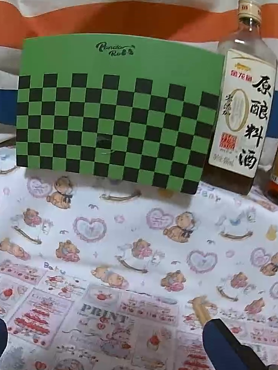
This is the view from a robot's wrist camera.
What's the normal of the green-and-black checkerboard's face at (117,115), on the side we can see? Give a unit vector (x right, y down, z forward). [-0.06, 0.32, -0.95]
